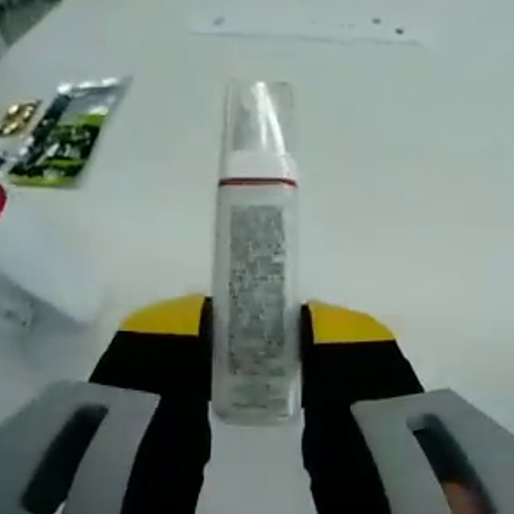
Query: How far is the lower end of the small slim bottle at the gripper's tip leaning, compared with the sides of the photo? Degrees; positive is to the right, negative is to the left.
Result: -1
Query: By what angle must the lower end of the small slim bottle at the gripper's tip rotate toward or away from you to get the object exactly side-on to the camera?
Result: Turn it away from me by 8°
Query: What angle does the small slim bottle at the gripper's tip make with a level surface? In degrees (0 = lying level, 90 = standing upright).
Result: 18°
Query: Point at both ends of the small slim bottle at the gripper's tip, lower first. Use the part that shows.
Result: (253,424) and (261,82)
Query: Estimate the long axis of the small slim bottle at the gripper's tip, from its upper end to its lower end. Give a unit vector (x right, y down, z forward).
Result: (-0.02, 0.99, -0.10)
